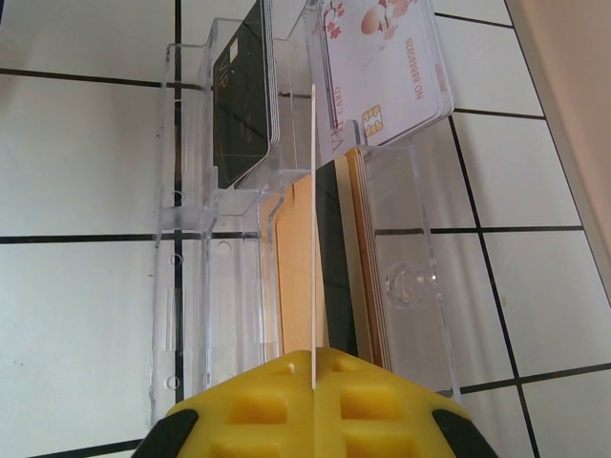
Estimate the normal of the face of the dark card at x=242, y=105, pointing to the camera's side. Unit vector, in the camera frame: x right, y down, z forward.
[-0.76, -0.15, -0.63]
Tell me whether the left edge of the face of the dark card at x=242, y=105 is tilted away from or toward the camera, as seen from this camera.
away
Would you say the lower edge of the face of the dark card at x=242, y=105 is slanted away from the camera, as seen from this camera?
no
